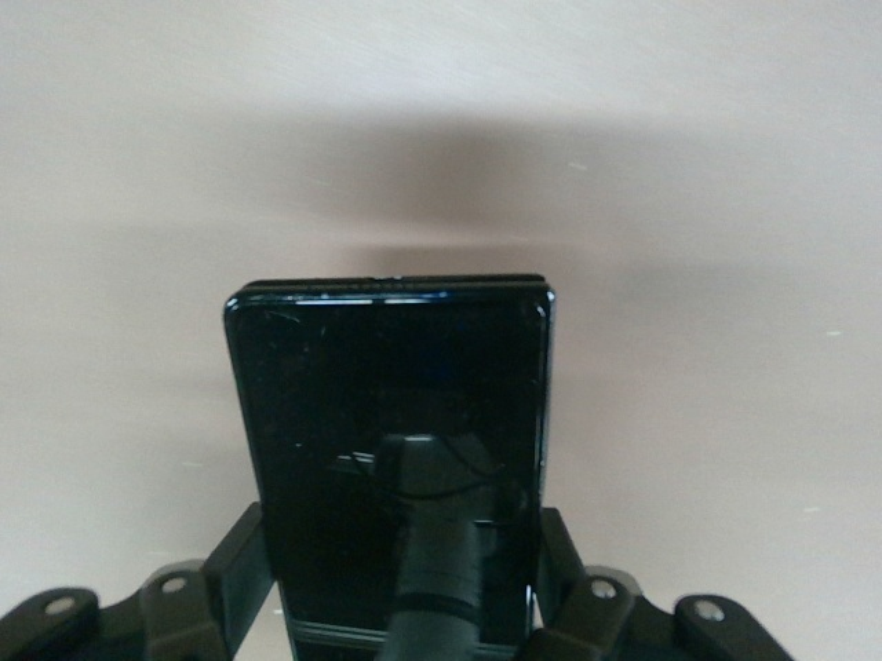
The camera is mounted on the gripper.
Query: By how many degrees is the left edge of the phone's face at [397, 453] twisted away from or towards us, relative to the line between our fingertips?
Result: Away by 5 deg.
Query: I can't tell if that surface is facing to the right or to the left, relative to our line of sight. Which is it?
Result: Left.
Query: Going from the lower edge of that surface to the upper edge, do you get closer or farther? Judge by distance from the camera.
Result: Closer.
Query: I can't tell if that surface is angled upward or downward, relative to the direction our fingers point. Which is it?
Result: Down.
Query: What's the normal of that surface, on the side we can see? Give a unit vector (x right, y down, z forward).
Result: (-0.07, 0.34, -0.94)
